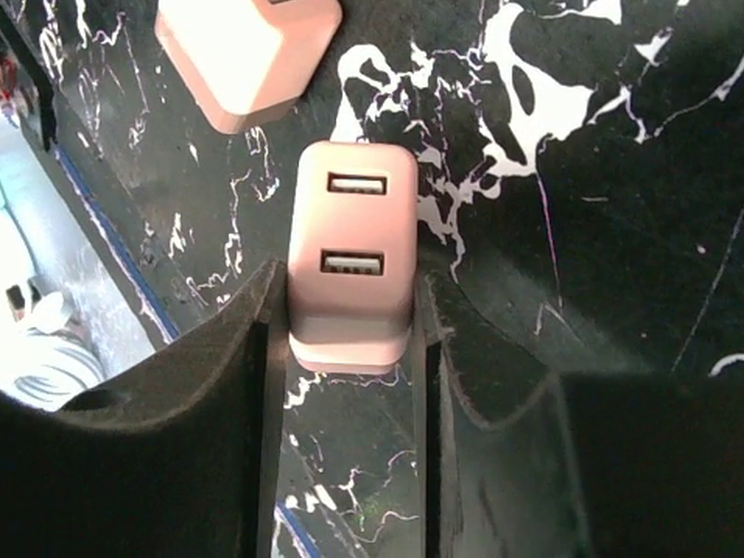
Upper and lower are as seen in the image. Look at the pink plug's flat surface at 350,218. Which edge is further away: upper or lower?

Upper.

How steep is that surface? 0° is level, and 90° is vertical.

68 deg.

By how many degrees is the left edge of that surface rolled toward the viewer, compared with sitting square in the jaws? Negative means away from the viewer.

-1

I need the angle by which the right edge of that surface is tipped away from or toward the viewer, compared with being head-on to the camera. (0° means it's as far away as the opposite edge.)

Toward by 4 deg.

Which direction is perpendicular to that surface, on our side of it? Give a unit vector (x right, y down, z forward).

(-0.03, -0.29, -0.96)

